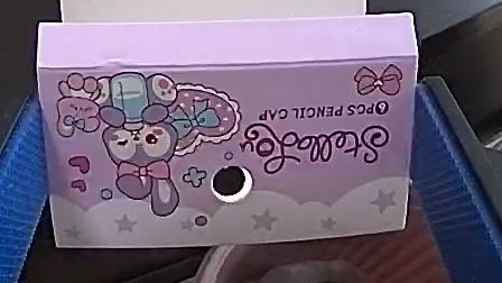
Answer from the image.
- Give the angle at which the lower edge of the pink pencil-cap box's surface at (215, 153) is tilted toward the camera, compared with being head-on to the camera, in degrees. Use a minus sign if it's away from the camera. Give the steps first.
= Normal (right, down, forward): x=0.12, y=0.40, z=-0.91
Result: -24
